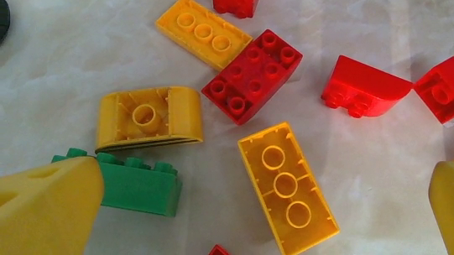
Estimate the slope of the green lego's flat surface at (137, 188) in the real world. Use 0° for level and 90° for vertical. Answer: 4°
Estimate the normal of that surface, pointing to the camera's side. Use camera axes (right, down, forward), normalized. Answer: x=-0.05, y=-0.22, z=-0.97
